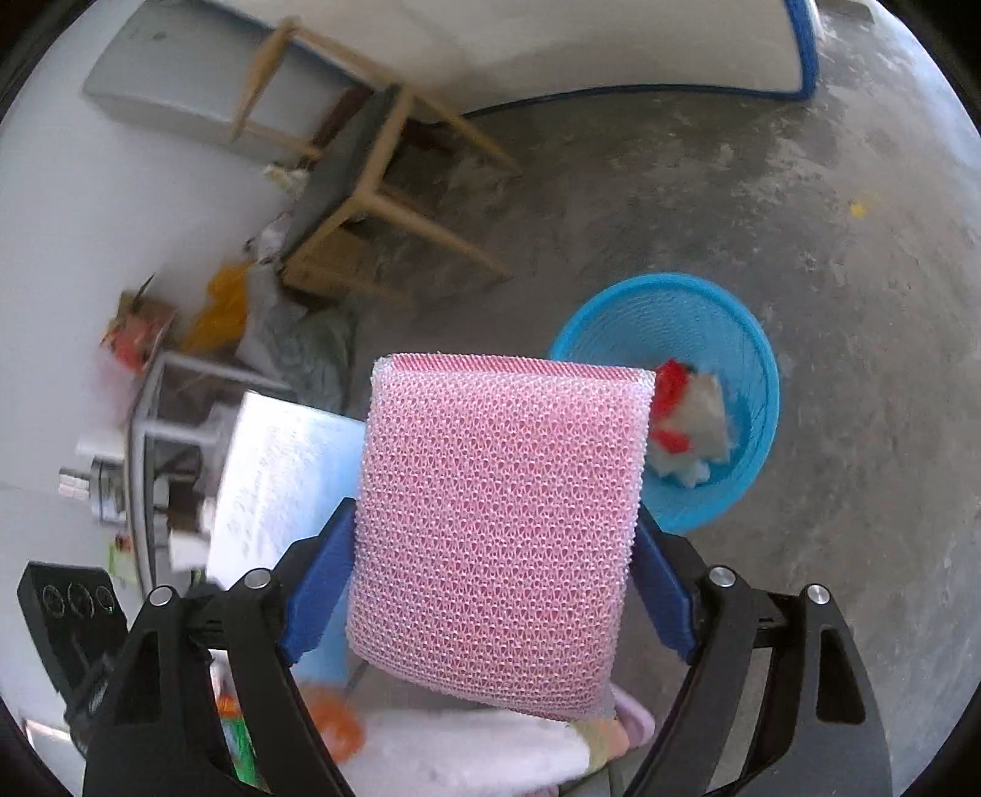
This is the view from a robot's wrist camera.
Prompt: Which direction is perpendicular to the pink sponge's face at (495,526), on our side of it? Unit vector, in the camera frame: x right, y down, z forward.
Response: (-0.17, -0.20, -0.96)

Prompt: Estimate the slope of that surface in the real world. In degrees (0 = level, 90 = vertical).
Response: 33°.

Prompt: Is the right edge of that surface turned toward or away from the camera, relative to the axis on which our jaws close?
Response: Toward.

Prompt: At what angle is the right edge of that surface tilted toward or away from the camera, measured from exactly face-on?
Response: Toward by 9°.

